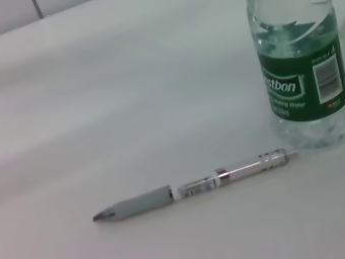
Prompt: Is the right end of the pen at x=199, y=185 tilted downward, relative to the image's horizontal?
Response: No.

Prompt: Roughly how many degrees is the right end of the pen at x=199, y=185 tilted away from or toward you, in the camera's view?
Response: Toward by 3 deg.

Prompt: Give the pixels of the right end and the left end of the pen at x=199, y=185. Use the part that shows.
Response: x=297, y=152 and x=93, y=221

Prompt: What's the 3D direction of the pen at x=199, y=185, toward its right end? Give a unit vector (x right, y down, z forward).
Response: x=0.95, y=-0.29, z=-0.06

